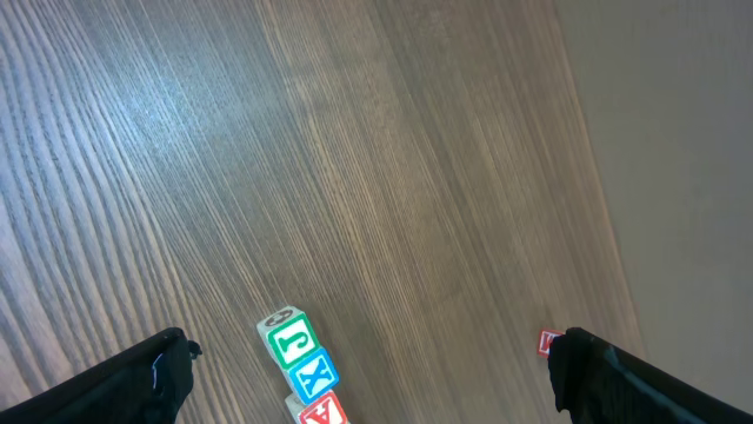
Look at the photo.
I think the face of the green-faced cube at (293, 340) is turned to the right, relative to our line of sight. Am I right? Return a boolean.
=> true
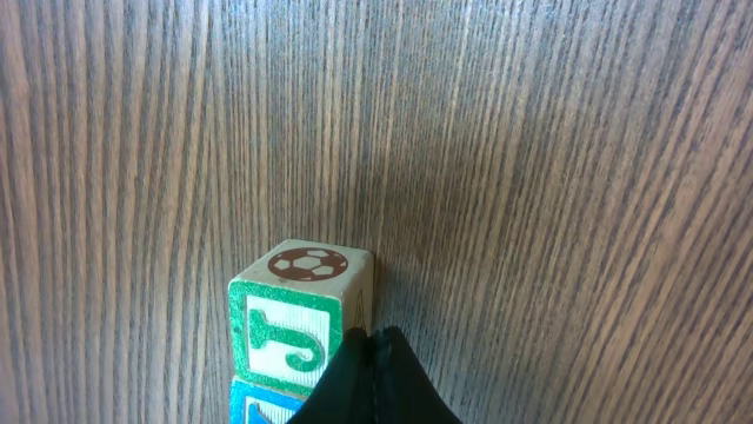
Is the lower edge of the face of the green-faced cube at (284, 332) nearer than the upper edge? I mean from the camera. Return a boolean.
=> false
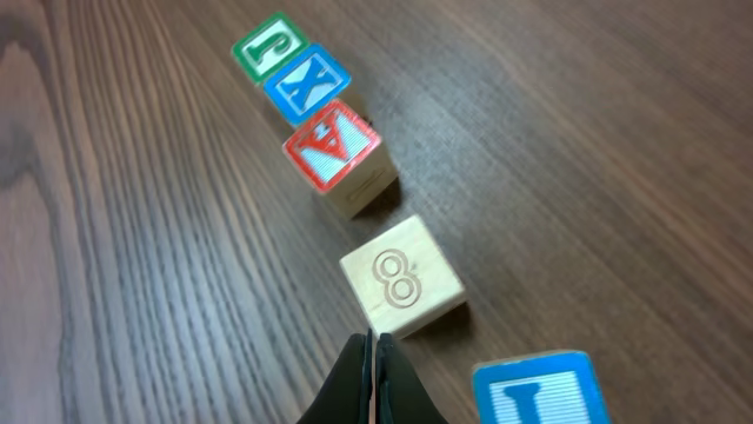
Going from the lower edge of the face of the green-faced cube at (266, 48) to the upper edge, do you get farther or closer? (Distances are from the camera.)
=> farther
